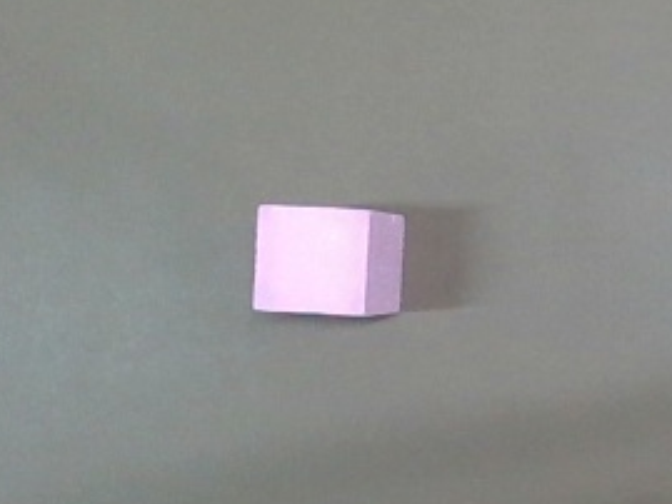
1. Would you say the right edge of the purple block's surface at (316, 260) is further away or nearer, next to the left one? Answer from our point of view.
nearer
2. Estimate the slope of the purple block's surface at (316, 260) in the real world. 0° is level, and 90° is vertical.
0°
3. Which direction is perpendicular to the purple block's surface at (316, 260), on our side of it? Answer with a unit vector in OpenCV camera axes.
[-0.40, -0.01, -0.92]
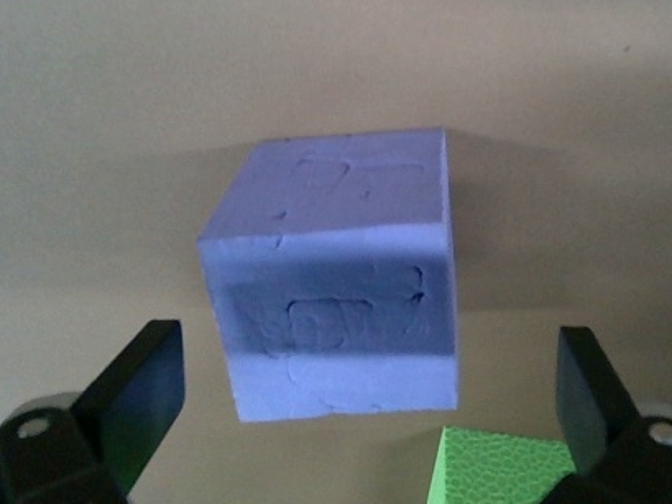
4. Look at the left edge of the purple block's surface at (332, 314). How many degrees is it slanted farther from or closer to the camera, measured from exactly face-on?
10° farther
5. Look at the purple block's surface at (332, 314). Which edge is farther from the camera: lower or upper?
lower
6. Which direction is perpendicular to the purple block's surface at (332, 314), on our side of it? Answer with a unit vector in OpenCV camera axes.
[-0.14, 0.54, -0.83]
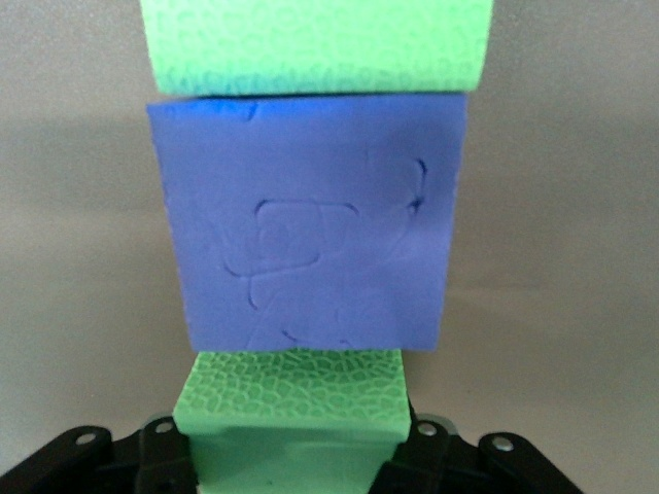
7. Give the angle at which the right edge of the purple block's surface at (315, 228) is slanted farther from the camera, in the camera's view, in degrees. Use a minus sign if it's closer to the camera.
-3
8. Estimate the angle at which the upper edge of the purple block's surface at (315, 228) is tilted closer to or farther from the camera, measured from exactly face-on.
26° closer
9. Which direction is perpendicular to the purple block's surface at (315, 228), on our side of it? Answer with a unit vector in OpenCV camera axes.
[-0.02, 0.48, -0.87]
